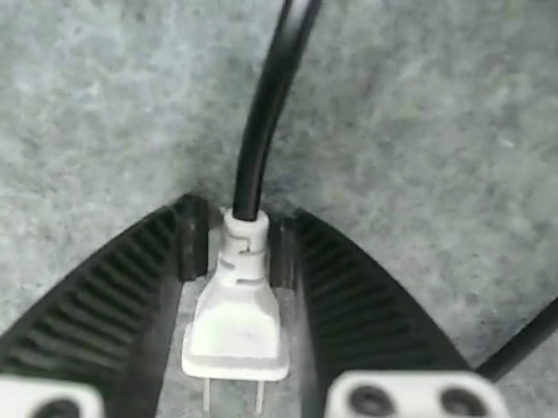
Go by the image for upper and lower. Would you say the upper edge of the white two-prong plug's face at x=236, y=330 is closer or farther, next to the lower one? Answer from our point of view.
closer

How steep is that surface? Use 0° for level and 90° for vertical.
15°

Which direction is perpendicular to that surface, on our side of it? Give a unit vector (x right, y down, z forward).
(0.04, 0.32, -0.95)

